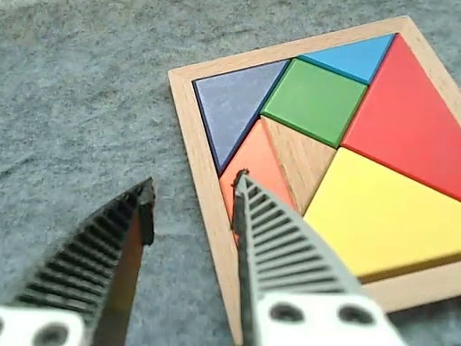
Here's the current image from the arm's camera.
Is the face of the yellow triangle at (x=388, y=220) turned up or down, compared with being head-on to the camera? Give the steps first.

Normal (right, down, forward): (-0.02, -0.39, -0.92)
Result: up

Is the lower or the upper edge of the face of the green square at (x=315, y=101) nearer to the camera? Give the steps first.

Normal (right, down, forward): (0.00, -0.40, -0.92)
Result: lower

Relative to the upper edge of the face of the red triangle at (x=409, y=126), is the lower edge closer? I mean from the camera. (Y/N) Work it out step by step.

Normal (right, down, forward): (0.02, -0.41, -0.91)
Result: Y

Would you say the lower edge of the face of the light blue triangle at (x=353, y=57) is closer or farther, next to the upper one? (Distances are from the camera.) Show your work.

Normal (right, down, forward): (0.01, -0.41, -0.91)
Result: closer

